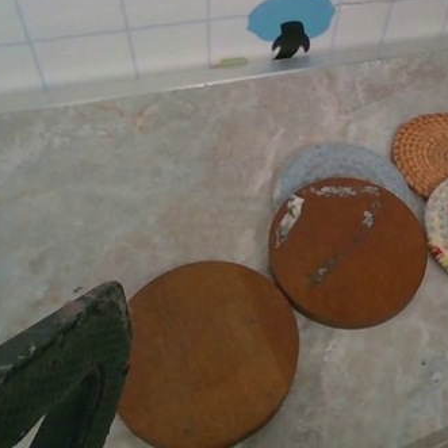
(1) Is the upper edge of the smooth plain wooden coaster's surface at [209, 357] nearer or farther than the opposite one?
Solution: farther
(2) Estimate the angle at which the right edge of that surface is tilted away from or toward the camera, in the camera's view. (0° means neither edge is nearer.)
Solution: 4° toward
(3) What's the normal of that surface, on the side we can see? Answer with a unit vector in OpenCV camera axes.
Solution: (-0.04, -0.57, -0.82)
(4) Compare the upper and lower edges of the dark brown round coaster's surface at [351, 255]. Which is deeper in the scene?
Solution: upper
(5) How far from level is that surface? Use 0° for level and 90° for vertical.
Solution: 6°
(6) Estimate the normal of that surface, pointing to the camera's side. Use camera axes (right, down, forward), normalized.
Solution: (-0.05, -0.49, -0.87)
